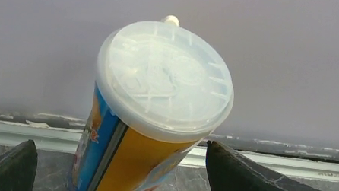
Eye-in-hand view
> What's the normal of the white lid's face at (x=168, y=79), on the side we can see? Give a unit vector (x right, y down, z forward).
(0.38, -0.56, -0.73)
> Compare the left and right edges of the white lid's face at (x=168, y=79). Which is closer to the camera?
Left
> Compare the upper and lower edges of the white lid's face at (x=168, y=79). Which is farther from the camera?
Upper
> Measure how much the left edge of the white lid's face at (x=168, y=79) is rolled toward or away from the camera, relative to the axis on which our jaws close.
Toward by 15 degrees
